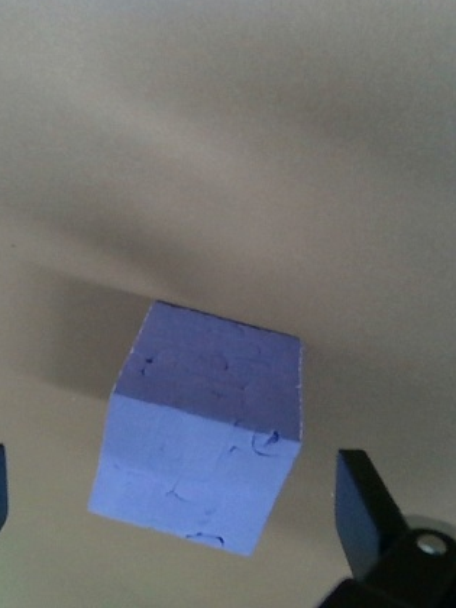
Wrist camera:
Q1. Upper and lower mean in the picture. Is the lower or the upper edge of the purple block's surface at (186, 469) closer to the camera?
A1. Upper

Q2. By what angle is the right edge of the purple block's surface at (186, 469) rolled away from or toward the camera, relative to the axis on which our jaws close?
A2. 7 degrees toward

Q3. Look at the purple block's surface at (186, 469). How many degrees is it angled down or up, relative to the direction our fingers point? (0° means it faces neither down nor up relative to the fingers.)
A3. 21 degrees down

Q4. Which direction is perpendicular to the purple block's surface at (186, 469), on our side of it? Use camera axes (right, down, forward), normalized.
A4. (-0.09, 0.50, -0.86)

